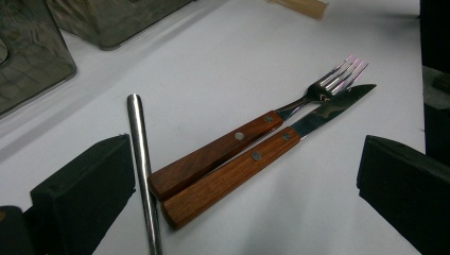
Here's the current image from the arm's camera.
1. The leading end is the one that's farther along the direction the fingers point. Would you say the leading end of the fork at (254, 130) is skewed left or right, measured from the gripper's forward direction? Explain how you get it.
Ends: right (367, 63); left (152, 191)
Axis, left to right (right, down, forward): (0.77, -0.41, 0.50)
Fingers: (0.00, -0.30, 0.95)
Result: Right
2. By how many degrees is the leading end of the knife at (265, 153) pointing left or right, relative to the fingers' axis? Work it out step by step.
Ends: right (372, 82); left (166, 219)
Axis, left to right (right, down, forward): (0.78, -0.41, 0.47)
Fingers: (0.00, -0.30, 0.95)
Result: Right by 54°
